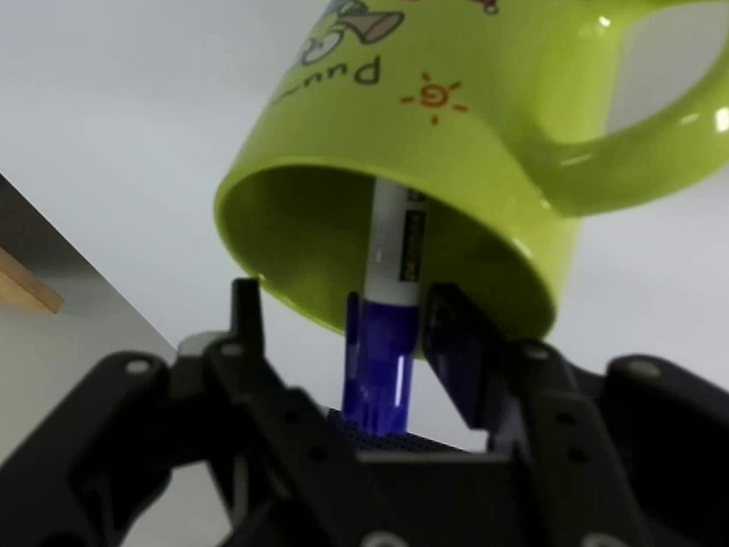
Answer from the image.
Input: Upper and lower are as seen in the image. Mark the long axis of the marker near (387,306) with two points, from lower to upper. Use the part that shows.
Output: (371,434) and (403,181)
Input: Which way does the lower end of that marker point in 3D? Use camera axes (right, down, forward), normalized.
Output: x=-0.12, y=0.98, z=0.18
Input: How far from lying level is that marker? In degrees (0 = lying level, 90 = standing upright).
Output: 49°.
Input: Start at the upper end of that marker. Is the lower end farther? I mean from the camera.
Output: Yes.
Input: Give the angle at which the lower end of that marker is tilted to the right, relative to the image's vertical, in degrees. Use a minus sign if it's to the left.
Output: -7
